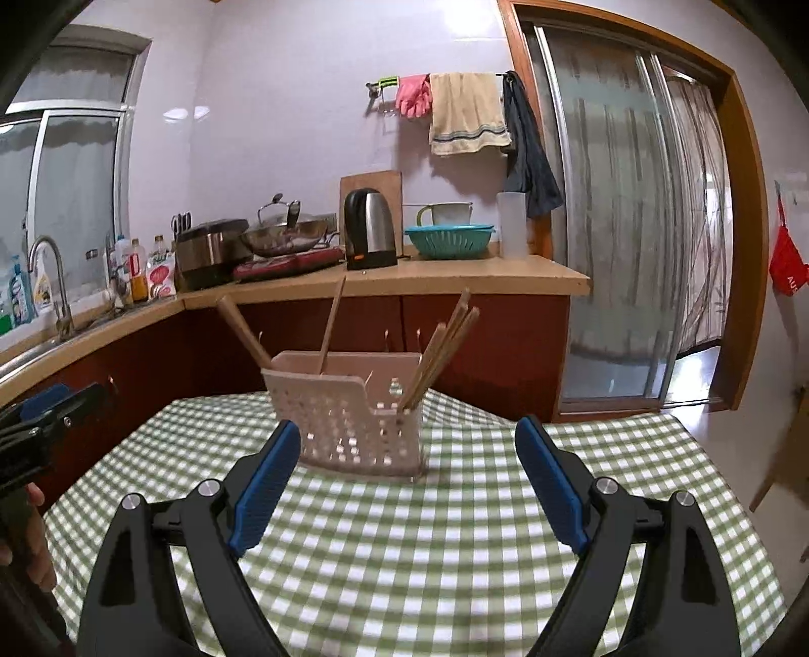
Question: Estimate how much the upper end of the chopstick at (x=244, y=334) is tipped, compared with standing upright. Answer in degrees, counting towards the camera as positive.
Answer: 3

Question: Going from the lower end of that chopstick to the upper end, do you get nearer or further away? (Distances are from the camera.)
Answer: nearer

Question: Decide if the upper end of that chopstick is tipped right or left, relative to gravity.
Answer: left

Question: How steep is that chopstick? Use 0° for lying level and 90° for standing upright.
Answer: 67°

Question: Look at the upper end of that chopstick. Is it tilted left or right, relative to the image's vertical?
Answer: left

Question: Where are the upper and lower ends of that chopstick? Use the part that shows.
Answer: (x=220, y=297) and (x=270, y=369)

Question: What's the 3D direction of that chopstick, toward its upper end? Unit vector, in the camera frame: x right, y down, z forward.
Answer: x=-0.37, y=-0.79, z=-0.49

